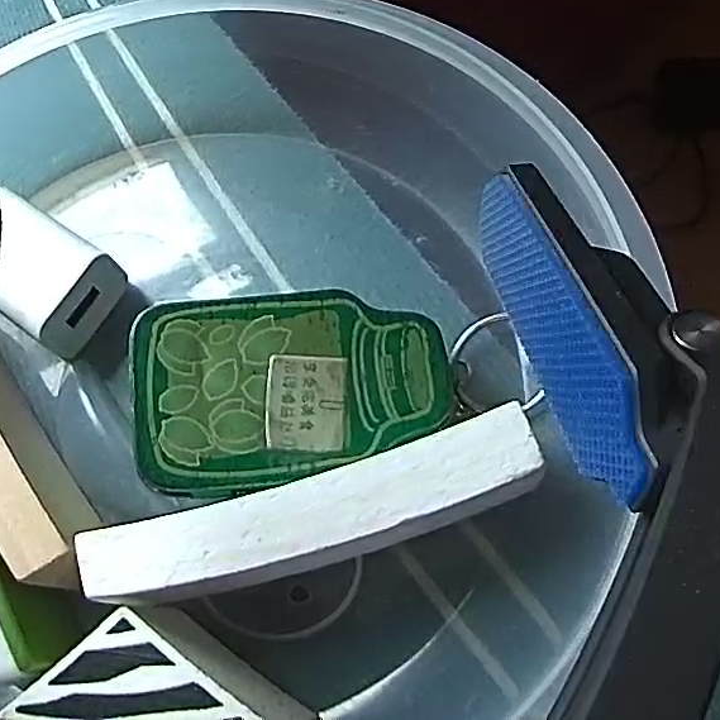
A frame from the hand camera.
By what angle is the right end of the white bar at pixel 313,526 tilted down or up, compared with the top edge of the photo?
Up by 16 degrees

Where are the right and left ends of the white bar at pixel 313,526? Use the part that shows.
537,442 and 78,578

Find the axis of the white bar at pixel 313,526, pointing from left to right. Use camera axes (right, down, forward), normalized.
x=0.94, y=-0.35, z=-0.03

